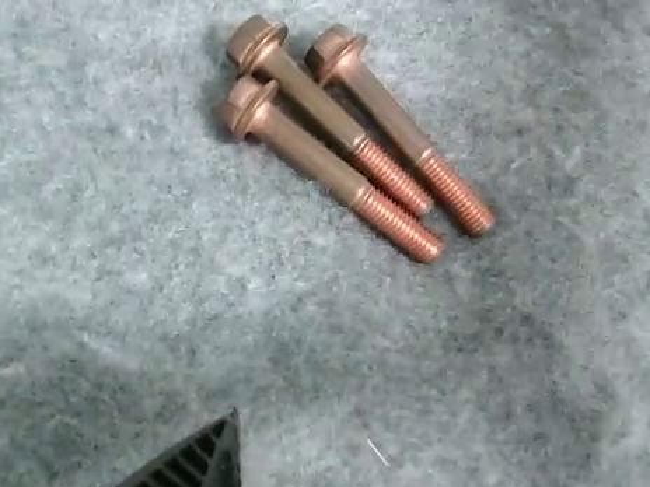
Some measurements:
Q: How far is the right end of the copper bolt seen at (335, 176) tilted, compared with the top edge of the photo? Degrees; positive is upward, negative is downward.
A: -38
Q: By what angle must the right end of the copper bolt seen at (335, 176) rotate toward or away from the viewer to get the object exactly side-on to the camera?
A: turn it 1 degree toward the viewer
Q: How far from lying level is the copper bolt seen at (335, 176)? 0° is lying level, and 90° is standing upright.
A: 4 degrees
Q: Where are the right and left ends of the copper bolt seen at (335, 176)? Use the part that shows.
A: (438, 255) and (228, 93)
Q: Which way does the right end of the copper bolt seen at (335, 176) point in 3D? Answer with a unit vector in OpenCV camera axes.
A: [0.80, 0.60, 0.07]
